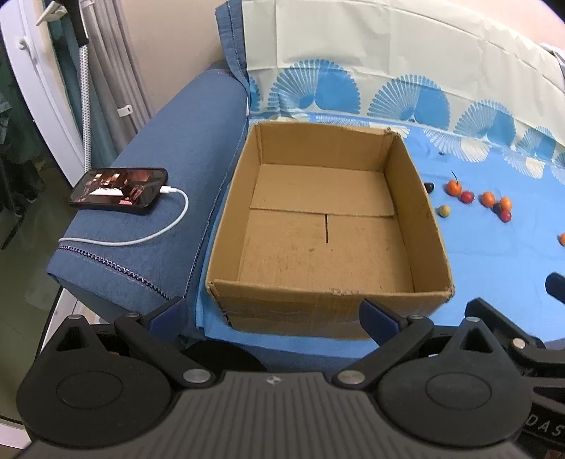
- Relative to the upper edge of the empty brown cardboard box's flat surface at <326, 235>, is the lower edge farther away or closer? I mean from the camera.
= Closer.
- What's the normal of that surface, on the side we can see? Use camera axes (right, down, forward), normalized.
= [-0.02, -0.62, -0.78]
